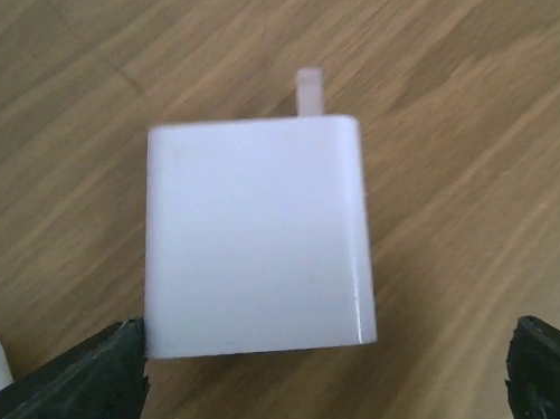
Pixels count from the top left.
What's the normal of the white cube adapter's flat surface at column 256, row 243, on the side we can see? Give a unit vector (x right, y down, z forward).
x=-0.06, y=-0.17, z=-0.98

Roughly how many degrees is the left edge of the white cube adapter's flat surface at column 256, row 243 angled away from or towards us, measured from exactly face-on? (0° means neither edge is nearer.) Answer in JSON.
{"direction": "away", "degrees": 7}

